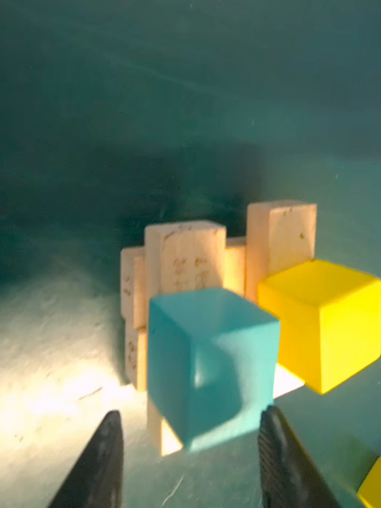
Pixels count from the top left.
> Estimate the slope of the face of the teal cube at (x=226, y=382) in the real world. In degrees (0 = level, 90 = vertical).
6 degrees
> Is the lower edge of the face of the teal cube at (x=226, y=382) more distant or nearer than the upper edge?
More distant
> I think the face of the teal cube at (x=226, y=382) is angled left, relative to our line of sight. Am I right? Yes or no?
No
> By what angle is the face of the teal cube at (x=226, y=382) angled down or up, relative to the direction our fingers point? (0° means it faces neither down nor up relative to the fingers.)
20 degrees up
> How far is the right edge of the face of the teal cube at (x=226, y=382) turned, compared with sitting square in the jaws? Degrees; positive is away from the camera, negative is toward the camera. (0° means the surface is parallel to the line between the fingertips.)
24
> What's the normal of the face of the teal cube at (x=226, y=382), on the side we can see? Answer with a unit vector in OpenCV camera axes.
(0.42, 0.19, -0.89)
